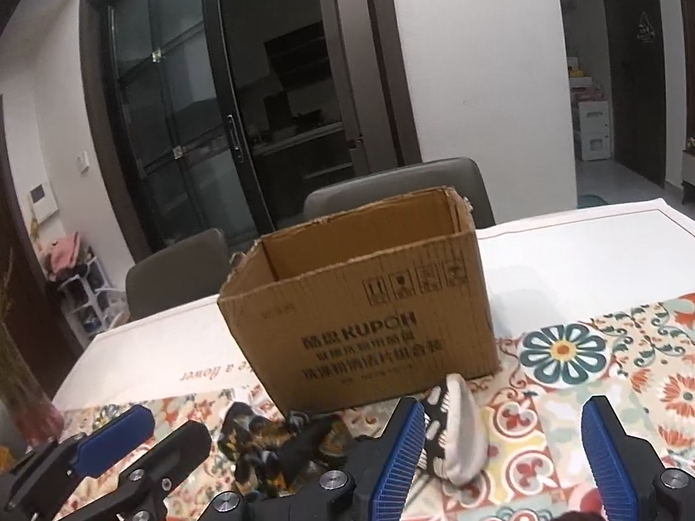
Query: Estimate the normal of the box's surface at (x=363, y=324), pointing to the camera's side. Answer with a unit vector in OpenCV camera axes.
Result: (-0.11, 0.44, -0.89)
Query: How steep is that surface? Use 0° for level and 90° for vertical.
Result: 90°
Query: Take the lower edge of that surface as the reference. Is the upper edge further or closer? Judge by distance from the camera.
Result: closer
